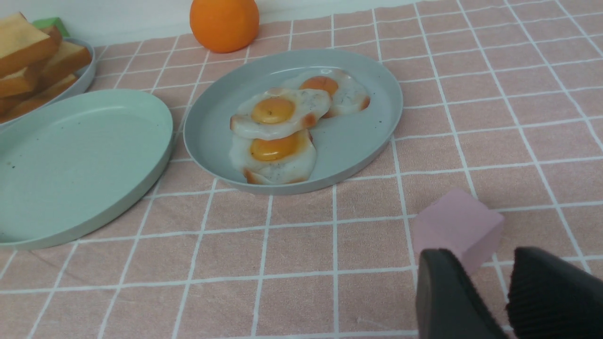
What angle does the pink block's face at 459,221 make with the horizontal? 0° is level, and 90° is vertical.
1 degree
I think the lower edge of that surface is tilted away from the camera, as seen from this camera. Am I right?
no
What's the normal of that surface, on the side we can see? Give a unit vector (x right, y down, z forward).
[-0.17, -0.71, -0.69]
